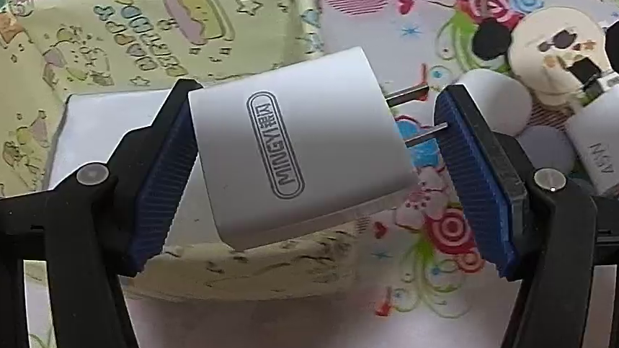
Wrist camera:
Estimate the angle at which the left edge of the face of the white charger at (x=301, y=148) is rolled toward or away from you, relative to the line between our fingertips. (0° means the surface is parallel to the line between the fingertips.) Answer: away from me by 2 degrees
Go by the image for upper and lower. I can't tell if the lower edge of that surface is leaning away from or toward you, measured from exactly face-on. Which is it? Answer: toward me
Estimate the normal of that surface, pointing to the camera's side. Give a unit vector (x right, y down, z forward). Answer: x=-0.04, y=-0.26, z=-0.97
